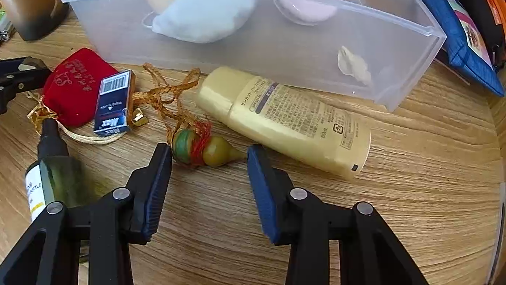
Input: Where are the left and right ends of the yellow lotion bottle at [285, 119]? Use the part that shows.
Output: [201, 82] and [367, 156]
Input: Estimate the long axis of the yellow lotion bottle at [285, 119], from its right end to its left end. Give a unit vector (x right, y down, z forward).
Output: (-0.89, -0.43, 0.14)
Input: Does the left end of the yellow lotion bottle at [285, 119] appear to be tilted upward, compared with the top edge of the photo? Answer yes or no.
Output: Yes
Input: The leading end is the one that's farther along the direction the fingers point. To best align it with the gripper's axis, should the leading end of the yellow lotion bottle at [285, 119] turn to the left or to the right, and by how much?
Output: Turn it to the right by 60°
